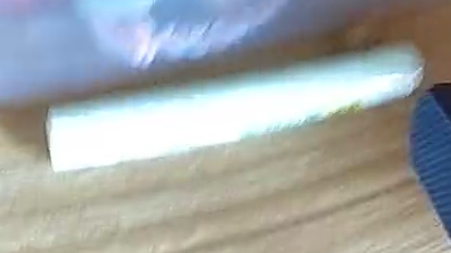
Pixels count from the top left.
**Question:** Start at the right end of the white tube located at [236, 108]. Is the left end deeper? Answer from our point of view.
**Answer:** No.

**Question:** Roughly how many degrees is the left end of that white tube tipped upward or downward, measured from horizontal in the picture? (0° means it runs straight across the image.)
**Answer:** 12° downward.

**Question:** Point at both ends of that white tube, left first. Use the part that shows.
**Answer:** [47, 142] and [423, 63]

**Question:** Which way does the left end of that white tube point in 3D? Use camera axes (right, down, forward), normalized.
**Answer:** [-0.94, 0.20, -0.26]

